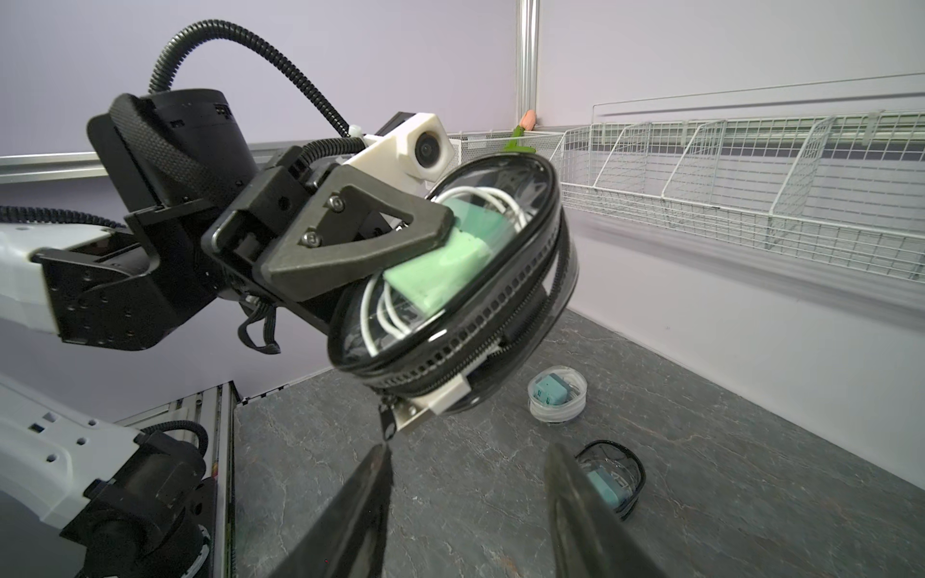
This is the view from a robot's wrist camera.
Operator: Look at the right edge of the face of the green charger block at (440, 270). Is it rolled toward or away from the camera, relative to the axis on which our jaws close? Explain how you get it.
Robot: Normal (right, down, forward): (-0.41, -0.62, -0.67)
Line between the fingertips: (1.00, 0.01, -0.01)
Result: Toward
